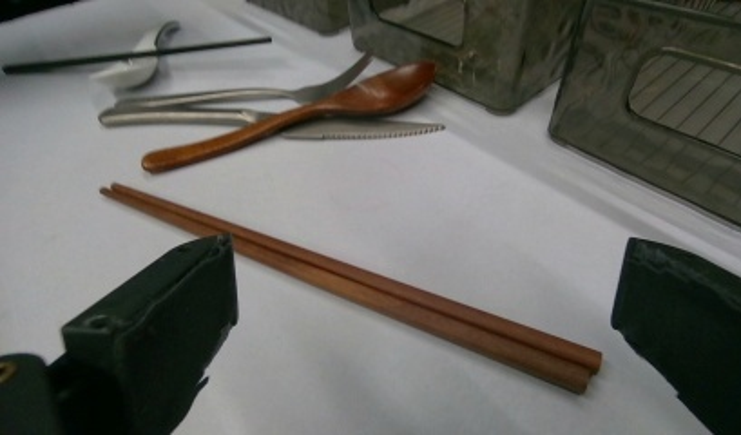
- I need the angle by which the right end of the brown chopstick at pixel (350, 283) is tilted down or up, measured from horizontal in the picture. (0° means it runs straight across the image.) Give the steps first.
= Ends: right (590, 380); left (105, 184)
Result: Down by 22 degrees.
